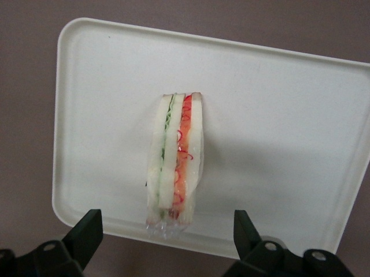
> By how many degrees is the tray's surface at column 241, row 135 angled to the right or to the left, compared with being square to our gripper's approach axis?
5 deg left
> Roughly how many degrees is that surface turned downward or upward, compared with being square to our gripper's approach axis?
3 deg down
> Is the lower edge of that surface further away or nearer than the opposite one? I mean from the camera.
Further away
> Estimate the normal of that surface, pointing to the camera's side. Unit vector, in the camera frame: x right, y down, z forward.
x=-0.08, y=0.20, z=-0.98
